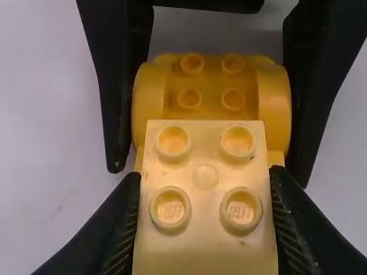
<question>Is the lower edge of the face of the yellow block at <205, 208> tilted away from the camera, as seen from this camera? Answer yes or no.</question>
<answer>no</answer>
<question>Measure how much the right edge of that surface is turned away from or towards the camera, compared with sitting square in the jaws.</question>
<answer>away from the camera by 1°</answer>
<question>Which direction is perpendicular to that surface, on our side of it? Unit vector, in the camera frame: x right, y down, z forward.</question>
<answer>(-0.03, -0.37, -0.93)</answer>
